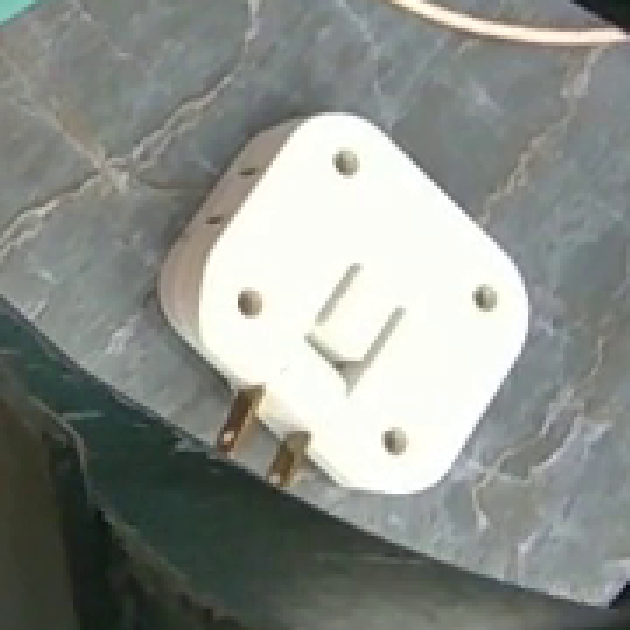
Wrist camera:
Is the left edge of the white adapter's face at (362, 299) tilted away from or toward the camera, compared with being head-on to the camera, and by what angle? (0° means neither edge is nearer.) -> Toward by 37 deg.
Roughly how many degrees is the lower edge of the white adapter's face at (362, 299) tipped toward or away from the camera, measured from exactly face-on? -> Toward by 2 deg.
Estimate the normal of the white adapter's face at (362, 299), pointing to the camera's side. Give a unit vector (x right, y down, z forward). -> (0.58, -0.01, -0.82)
